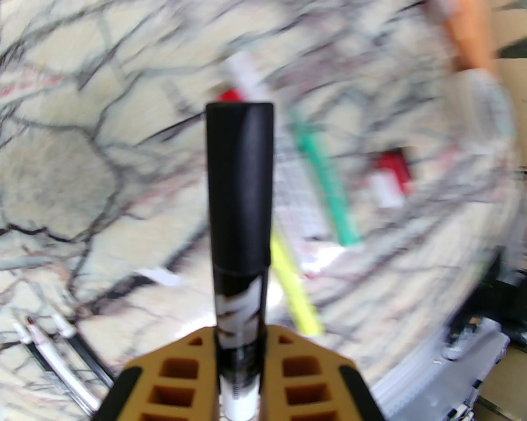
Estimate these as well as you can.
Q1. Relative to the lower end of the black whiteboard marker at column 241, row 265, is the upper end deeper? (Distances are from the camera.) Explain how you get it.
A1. Ends: upper column 241, row 102; lower column 241, row 420
Axis, lower to upper (right, down, forward): (0.03, -0.93, -0.36)
Result: No

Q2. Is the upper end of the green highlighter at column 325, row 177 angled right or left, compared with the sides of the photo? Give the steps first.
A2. Ends: upper column 292, row 109; lower column 352, row 247
Result: Left

